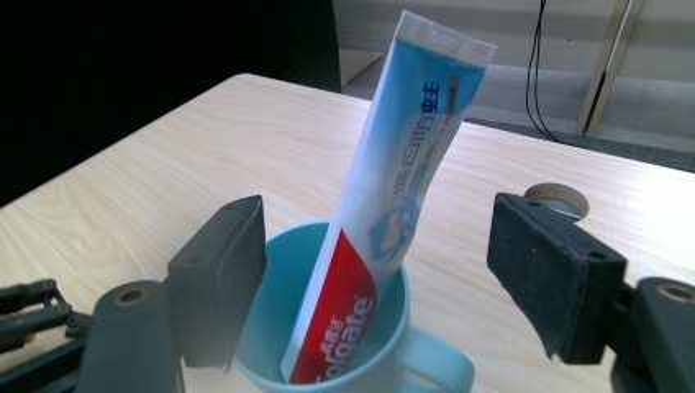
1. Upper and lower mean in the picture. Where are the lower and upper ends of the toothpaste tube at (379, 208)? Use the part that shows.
(305, 389) and (452, 27)
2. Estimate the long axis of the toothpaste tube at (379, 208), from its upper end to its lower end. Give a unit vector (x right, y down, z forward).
[-0.32, 0.87, 0.37]
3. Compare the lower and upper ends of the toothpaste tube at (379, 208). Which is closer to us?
Upper.
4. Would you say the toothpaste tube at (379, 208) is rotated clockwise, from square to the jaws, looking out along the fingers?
Yes.
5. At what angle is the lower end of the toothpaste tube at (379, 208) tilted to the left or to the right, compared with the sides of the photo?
Left by 22°.
